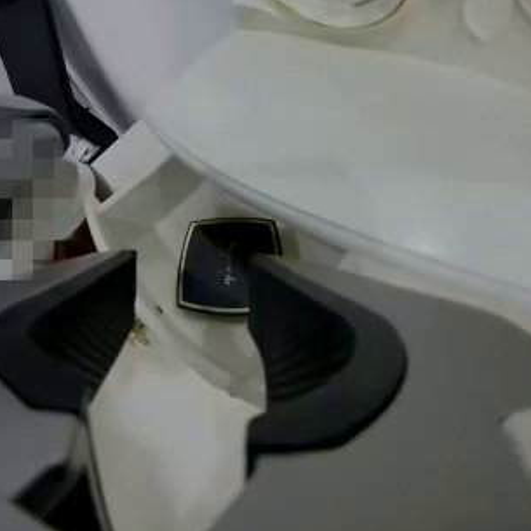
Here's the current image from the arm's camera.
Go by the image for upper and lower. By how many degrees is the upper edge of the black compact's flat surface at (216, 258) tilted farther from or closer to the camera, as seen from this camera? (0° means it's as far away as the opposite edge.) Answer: 20 degrees farther.
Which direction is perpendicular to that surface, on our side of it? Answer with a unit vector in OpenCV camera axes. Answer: x=-0.02, y=-0.30, z=-0.95
